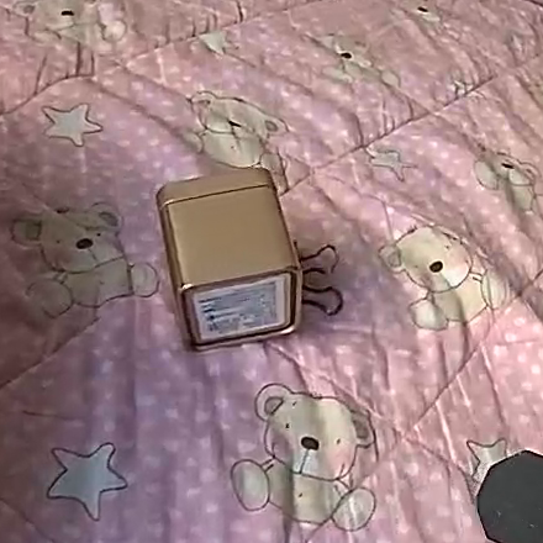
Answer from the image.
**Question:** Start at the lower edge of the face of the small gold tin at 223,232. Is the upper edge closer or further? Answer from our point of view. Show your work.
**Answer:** Normal (right, down, forward): x=-0.03, y=-0.59, z=-0.81
Result: further

